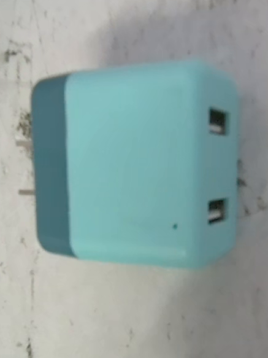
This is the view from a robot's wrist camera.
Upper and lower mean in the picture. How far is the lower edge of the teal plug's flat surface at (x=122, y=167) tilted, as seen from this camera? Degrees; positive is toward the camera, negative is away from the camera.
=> -1
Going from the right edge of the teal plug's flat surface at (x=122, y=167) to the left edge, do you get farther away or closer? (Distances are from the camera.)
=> farther away
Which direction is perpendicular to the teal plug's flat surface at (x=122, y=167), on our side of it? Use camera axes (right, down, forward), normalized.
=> x=-0.54, y=0.04, z=-0.84
